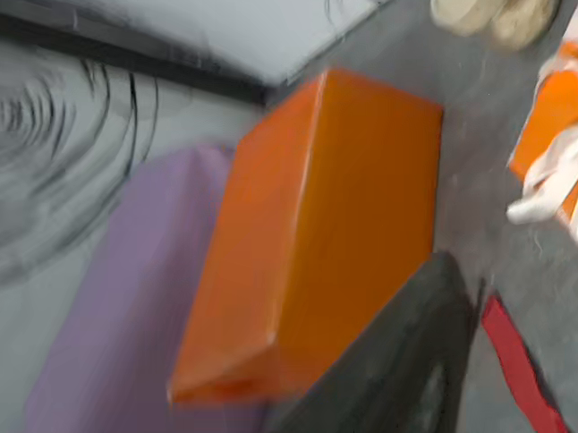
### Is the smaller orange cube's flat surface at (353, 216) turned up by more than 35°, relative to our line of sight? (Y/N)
N

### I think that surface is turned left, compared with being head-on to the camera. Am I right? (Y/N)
N

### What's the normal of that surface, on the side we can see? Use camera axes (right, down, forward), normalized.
[0.43, -0.24, -0.87]

